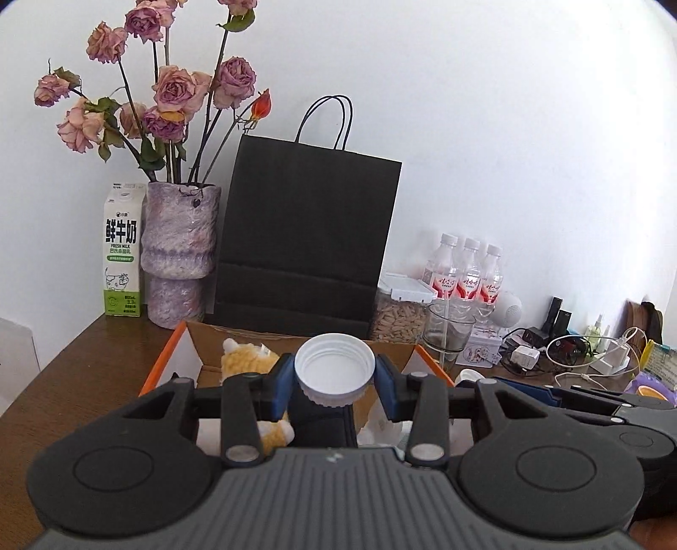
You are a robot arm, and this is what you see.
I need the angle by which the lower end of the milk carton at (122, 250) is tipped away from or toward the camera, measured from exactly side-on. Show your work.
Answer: Ends: lower (123, 317); upper (127, 182)
Axis, upper to lower (right, down, forward): (-0.17, 0.96, 0.22)
Result: 12° away
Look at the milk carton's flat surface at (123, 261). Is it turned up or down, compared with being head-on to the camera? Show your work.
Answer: Normal (right, down, forward): (0.40, 0.28, -0.87)
Result: Down
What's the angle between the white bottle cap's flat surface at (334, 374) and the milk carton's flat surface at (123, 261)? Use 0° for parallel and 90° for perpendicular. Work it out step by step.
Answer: Normal (right, down, forward): (0.02, -0.74, -0.67)
Other normal: (0.40, 0.28, -0.87)
Result: 67°
